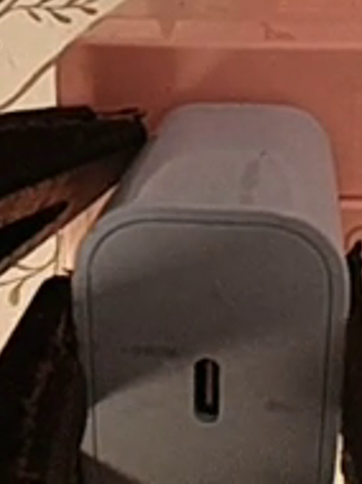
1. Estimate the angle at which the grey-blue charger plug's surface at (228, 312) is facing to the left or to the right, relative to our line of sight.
4° left.
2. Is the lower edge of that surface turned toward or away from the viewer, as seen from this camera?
Away.
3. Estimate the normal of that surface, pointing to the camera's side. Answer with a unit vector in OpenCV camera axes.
(-0.11, 0.41, -0.90)
